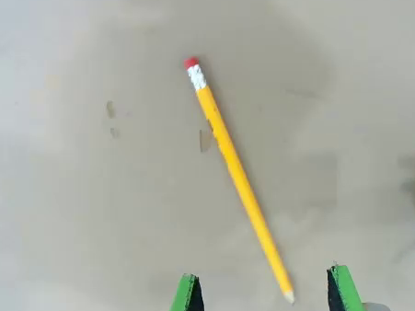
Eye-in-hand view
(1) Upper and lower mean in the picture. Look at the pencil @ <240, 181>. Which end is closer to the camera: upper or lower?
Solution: Upper.
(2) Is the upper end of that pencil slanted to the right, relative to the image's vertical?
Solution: No.
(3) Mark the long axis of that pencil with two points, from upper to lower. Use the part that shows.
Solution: <188, 58> and <293, 303>
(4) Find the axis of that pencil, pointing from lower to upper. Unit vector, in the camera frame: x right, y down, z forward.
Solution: (-0.40, -0.87, -0.28)
